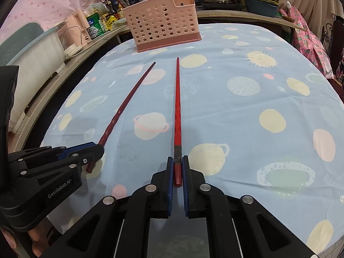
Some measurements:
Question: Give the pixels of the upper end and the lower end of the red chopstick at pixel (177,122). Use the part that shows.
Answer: (177,57) and (177,187)

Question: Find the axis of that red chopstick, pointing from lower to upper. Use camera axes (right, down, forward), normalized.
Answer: x=0.03, y=-0.79, z=0.61

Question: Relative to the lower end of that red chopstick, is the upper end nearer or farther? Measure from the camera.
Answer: farther

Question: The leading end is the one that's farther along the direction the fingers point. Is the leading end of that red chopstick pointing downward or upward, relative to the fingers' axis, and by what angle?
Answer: upward by 37°

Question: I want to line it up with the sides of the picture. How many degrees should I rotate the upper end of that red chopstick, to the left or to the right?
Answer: 0°

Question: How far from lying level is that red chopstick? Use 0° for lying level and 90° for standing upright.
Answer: 2°

